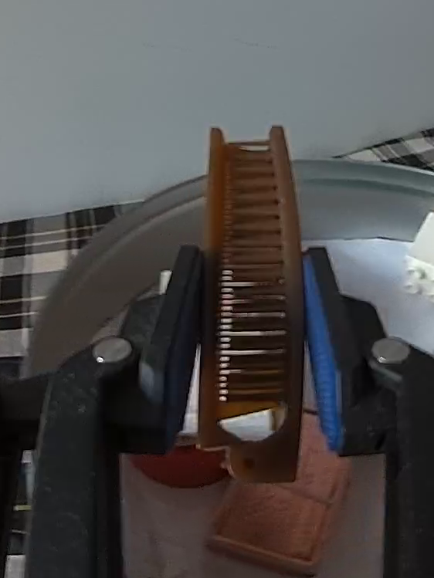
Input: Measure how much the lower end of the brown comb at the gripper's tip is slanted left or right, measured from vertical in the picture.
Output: Right by 1°
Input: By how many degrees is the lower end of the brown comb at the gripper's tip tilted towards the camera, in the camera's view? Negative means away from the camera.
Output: 18
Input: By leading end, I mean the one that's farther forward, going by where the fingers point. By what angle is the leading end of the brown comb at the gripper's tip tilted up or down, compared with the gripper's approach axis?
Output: Up by 39°
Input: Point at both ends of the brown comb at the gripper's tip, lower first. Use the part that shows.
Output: column 257, row 482 and column 251, row 127
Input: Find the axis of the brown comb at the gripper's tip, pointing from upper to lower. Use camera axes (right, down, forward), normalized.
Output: x=-0.02, y=0.95, z=-0.31
